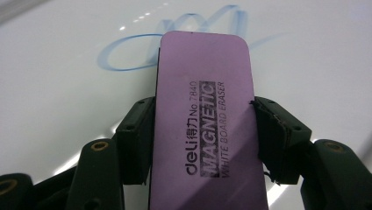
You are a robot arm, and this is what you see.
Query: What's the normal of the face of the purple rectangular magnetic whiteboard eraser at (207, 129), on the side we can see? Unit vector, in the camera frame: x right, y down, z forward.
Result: (0.08, -0.34, -0.94)
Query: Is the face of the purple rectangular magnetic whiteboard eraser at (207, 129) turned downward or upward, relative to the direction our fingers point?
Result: upward
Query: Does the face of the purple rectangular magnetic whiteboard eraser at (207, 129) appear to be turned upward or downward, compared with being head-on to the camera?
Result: upward
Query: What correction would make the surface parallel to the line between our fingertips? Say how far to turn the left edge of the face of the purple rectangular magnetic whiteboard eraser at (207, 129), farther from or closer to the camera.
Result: turn it farther from the camera by 5 degrees
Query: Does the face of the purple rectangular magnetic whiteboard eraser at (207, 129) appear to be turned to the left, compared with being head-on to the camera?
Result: no
